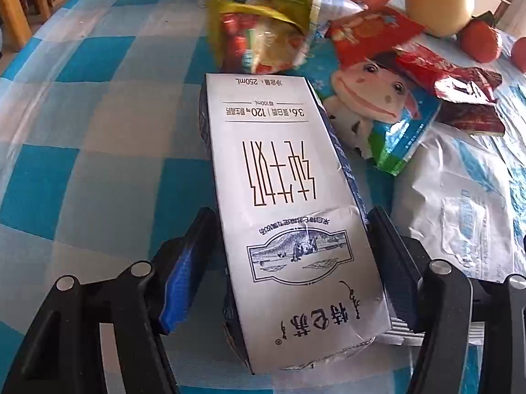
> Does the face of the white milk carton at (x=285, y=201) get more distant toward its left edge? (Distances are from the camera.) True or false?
False.
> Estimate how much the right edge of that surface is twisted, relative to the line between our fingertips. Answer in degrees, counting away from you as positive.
14
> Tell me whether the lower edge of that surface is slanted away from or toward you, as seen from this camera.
Toward.
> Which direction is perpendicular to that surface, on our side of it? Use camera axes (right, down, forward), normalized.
[0.17, -0.42, -0.89]
